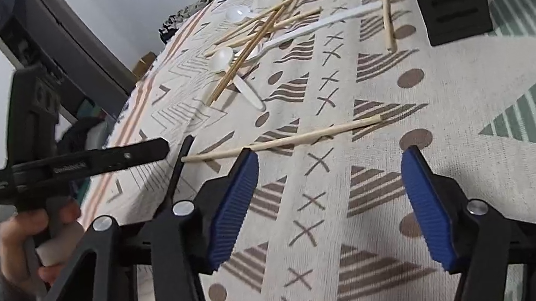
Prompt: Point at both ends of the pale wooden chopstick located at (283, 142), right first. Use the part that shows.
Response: (383, 118) and (182, 160)

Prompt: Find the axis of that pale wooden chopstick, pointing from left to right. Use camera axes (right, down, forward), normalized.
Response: (0.76, -0.15, -0.63)

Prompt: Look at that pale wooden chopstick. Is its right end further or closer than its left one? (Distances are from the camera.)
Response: Closer.

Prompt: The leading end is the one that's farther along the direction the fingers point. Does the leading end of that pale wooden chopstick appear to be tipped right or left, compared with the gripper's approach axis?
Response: Left.

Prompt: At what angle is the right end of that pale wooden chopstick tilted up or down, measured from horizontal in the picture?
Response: Up by 12°.

